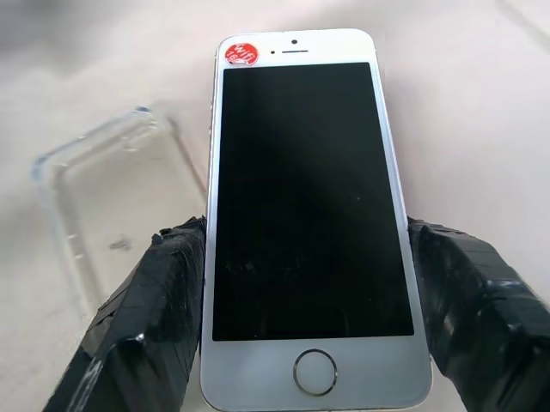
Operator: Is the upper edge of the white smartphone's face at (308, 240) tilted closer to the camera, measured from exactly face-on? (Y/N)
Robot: N
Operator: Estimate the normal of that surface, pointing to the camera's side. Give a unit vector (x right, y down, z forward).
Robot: [-0.06, -0.40, -0.91]
